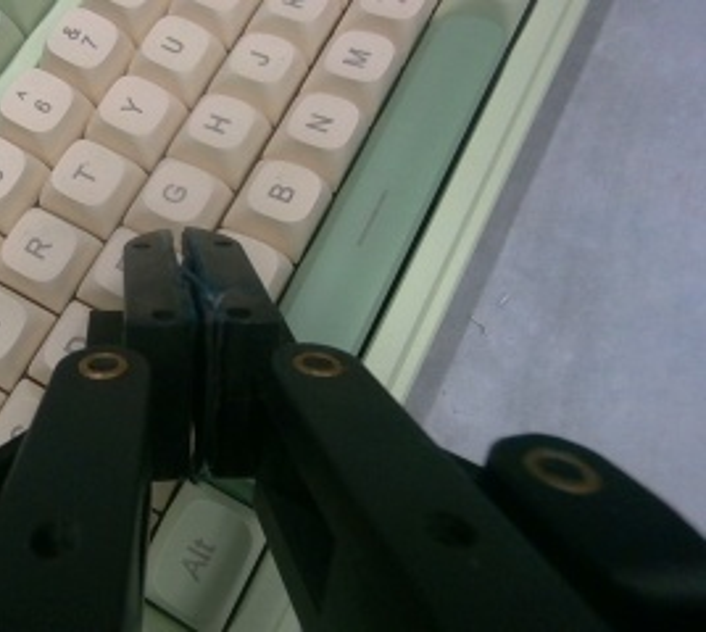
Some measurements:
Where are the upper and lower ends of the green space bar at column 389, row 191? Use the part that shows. column 487, row 2 and column 309, row 345
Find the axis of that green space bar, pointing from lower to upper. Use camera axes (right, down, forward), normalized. (0.40, -0.83, 0.39)
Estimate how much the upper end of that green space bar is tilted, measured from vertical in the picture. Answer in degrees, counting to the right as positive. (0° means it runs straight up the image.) 27
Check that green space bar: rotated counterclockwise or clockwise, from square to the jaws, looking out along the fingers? Clockwise
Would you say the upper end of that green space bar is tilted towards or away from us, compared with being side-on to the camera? Away from us
